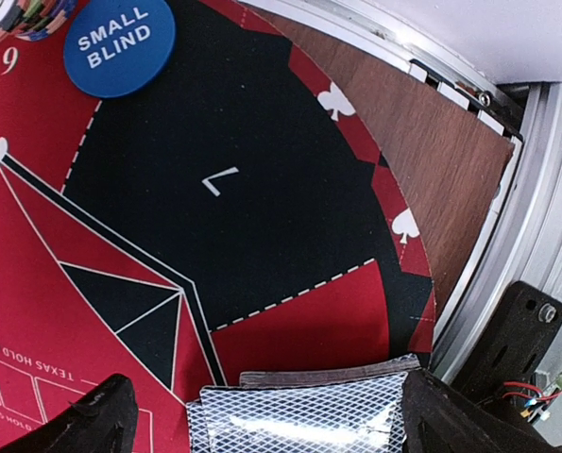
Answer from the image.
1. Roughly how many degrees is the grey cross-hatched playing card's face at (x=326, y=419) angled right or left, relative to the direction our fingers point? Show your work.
Normal (right, down, forward): [0.11, -0.08, -0.99]
Fingers: [-0.05, -0.40, 0.92]
Result: 4 deg right.
